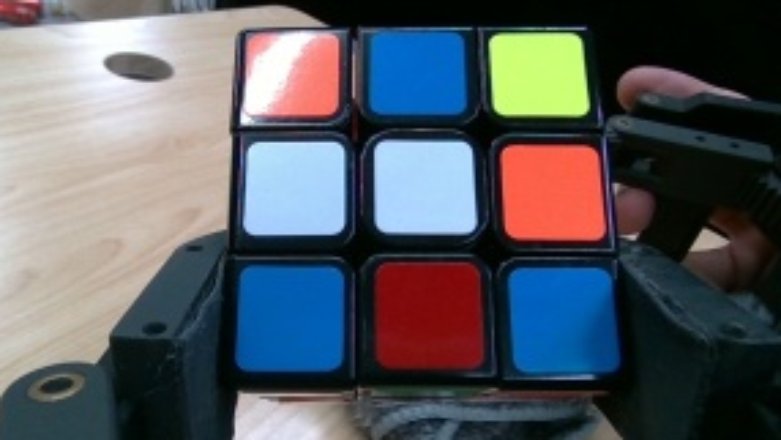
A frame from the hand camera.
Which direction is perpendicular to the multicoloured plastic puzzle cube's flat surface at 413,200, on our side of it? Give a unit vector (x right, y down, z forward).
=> [0.01, -0.32, -0.95]
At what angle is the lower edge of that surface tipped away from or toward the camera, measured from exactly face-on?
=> 20 degrees toward
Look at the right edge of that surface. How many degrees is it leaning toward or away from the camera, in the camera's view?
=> 3 degrees away
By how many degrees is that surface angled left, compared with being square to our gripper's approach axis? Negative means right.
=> 4
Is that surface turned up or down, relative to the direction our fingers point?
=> up
